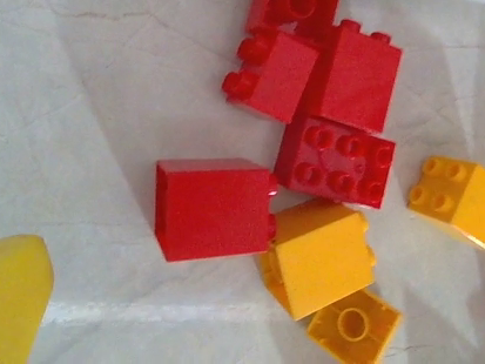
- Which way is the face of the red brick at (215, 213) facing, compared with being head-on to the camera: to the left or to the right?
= to the right
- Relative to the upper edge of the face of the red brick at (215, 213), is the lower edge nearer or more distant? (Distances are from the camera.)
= more distant
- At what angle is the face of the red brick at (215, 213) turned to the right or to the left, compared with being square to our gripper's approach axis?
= 23° to the right
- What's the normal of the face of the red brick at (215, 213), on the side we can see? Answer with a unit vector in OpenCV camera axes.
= x=0.27, y=0.15, z=-0.95
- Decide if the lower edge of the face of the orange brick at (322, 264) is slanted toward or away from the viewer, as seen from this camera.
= away from the viewer
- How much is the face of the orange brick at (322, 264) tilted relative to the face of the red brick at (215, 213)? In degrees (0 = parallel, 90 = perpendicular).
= 2°
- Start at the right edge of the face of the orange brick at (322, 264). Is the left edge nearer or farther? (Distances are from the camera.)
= nearer
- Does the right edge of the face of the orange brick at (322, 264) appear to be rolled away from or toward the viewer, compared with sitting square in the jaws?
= away from the viewer
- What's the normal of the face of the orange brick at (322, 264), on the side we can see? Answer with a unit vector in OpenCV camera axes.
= x=0.29, y=0.17, z=-0.94
